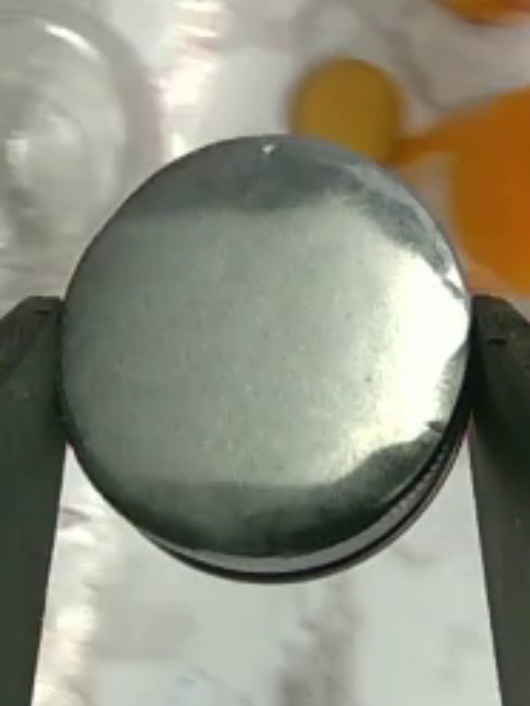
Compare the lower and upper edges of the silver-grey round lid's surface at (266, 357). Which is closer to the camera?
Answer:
lower
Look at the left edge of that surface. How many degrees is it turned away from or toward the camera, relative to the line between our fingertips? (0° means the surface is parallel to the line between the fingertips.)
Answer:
3° away
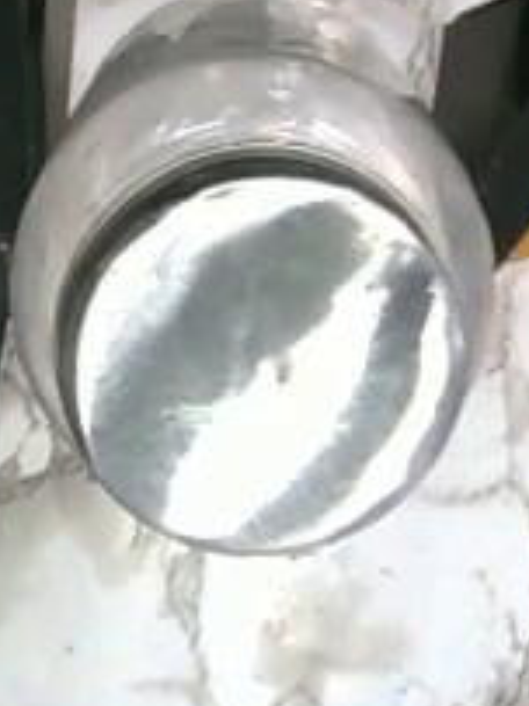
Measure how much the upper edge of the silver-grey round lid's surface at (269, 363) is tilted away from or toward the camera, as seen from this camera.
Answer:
20° toward
